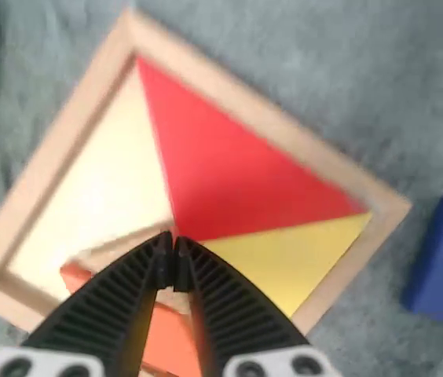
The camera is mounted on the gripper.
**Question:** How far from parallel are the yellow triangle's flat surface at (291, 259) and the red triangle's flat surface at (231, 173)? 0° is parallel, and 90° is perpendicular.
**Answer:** 2 deg

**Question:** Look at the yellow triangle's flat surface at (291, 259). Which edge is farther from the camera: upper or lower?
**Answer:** Lower

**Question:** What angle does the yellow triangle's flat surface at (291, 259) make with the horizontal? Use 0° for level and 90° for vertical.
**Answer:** 2 deg

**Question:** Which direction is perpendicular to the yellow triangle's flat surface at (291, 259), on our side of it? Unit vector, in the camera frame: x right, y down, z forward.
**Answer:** (0.05, 0.21, -0.98)

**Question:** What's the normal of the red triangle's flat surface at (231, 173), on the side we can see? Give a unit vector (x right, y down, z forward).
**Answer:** (0.07, 0.18, -0.98)

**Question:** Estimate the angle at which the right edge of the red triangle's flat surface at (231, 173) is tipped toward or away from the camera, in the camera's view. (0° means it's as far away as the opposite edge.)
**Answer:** Away by 5 deg

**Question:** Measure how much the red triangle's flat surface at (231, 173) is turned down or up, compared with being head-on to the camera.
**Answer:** Down by 8 deg

